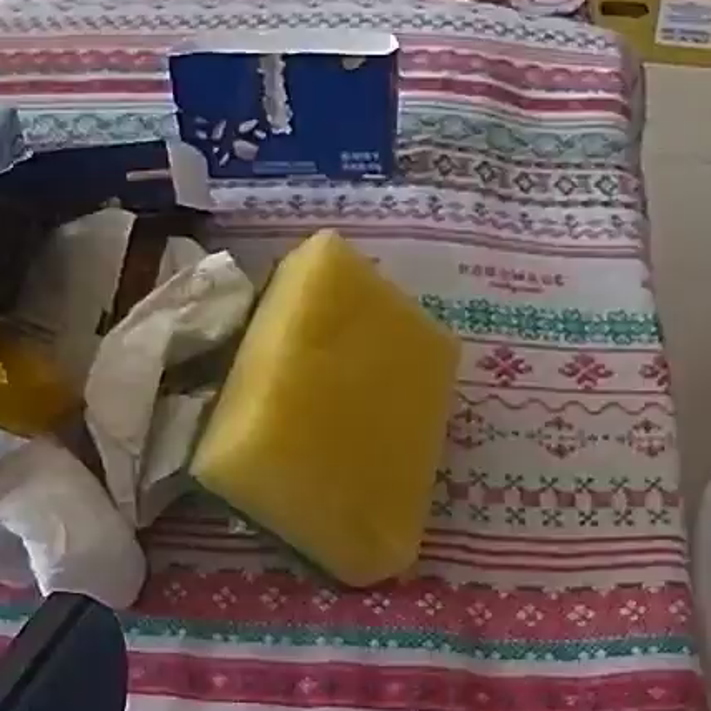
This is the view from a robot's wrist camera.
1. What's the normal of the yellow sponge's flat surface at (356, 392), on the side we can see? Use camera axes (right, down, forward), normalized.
(0.63, -0.43, -0.64)
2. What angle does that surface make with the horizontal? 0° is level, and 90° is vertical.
43 degrees
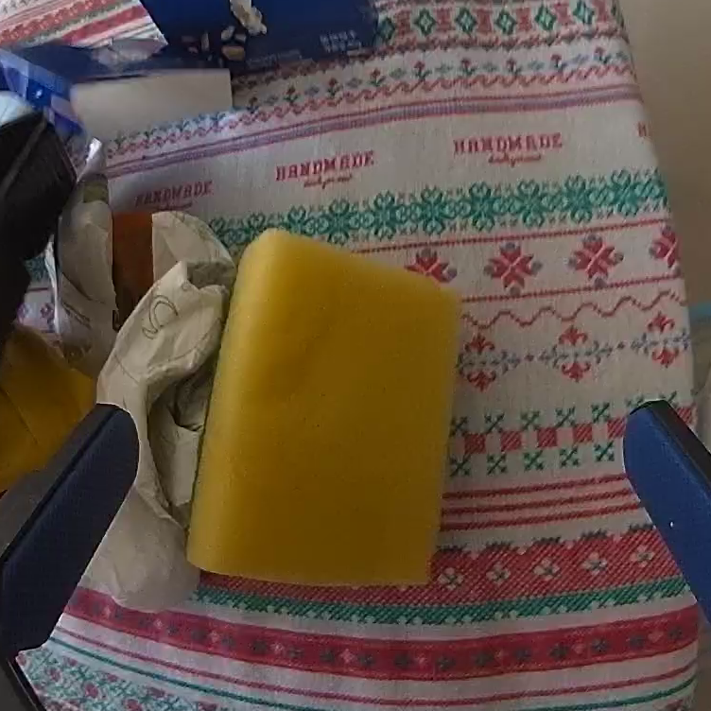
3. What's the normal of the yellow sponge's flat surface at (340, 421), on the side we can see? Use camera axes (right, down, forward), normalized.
(0.38, -0.08, -0.92)
